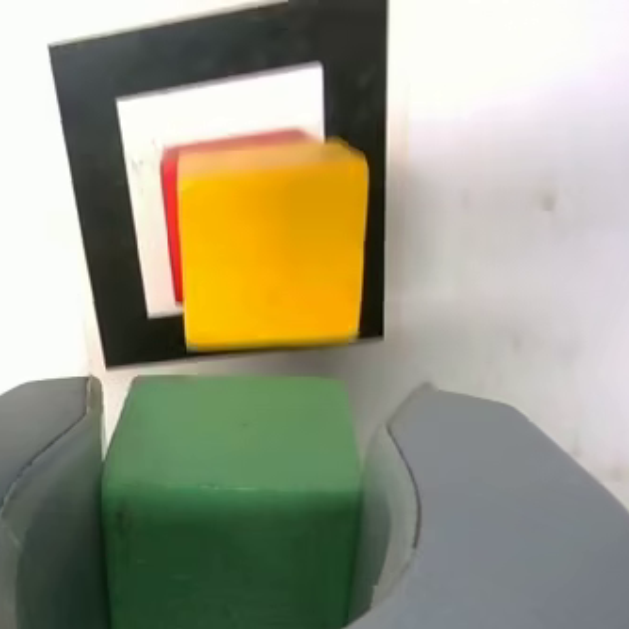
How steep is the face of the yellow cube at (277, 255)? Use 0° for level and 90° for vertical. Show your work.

Normal (right, down, forward): x=0.13, y=0.34, z=-0.93
Up: x=0.14, y=0.34, z=-0.93
Result: 1°

